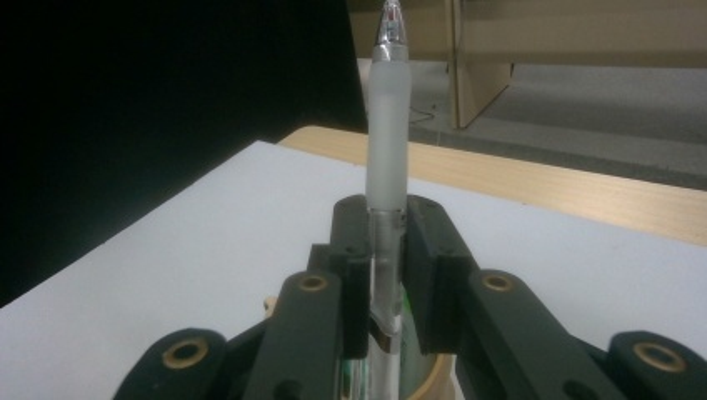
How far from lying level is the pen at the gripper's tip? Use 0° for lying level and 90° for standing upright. 58°
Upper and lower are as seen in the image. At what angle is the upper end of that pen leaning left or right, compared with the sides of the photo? 1° right
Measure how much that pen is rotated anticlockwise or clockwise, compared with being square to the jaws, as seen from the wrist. 0°
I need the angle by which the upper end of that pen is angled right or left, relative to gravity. 14° right
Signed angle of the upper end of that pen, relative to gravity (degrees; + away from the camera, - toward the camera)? 30
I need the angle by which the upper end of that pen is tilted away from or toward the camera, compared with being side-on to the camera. 10° toward
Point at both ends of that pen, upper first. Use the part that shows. (391, 0) and (383, 399)
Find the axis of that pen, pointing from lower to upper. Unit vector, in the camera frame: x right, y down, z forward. [0.01, -0.99, -0.13]
